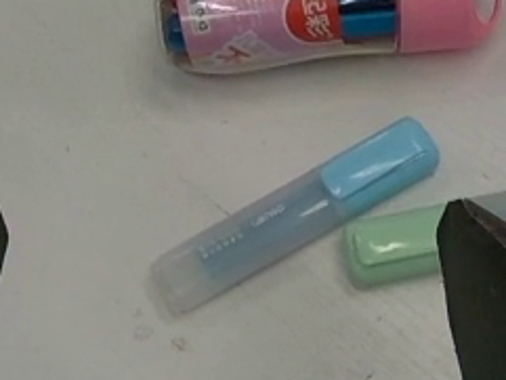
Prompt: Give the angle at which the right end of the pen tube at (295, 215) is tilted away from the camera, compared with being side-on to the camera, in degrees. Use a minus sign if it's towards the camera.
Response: -3

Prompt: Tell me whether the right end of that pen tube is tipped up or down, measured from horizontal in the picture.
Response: up

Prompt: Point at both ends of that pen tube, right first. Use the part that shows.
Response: (430, 137) and (159, 294)

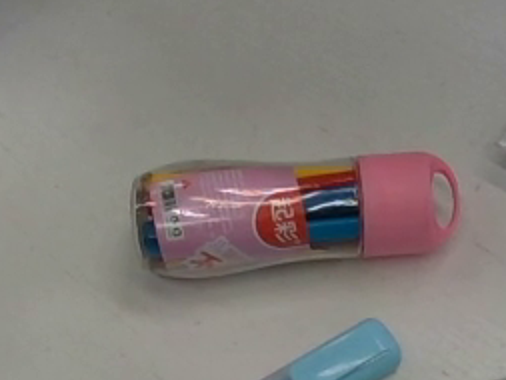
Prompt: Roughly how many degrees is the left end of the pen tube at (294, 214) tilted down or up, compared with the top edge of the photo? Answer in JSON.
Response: {"direction": "down", "degrees": 4}

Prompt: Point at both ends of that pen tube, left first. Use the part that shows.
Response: (134, 226) and (459, 203)

